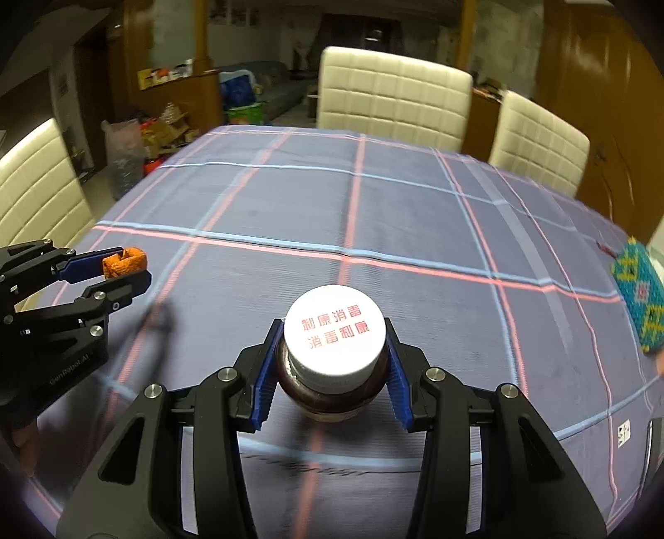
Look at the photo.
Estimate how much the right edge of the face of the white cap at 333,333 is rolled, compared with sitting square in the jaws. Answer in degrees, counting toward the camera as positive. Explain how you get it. Normal (right, down, forward): (0.01, -0.59, -0.81)
Line between the fingertips: (1.00, 0.00, 0.01)
Result: 0
